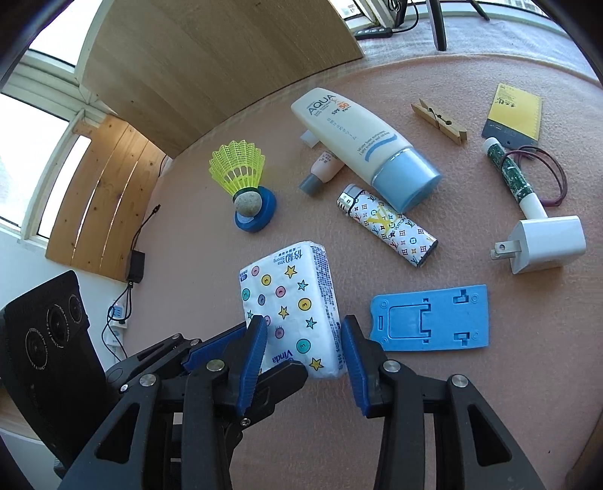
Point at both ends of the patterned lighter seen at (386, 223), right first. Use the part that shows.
(430, 255) and (341, 193)
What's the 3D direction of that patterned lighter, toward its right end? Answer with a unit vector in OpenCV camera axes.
(0.56, 0.55, -0.63)
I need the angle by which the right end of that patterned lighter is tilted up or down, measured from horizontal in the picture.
35 degrees down
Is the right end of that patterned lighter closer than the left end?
yes
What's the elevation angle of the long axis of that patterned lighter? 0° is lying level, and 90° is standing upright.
0 degrees
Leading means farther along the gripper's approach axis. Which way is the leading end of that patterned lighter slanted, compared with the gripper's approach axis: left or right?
left
